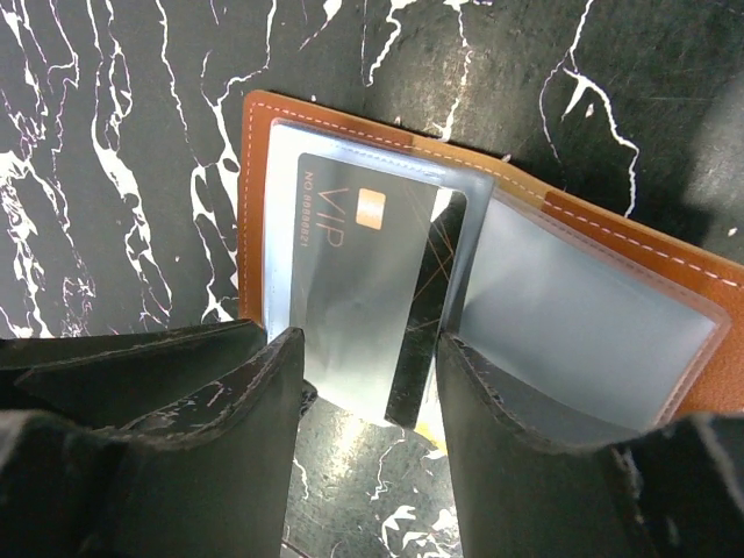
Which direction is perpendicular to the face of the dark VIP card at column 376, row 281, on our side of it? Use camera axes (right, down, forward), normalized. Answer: [-0.46, 0.36, -0.81]
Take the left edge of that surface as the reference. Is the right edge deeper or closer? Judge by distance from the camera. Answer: Closer.
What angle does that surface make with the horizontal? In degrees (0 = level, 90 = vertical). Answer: 2 degrees.
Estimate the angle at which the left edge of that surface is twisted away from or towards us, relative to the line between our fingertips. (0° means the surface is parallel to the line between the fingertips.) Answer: Away by 27 degrees.
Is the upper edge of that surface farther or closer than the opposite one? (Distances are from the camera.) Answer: Closer.
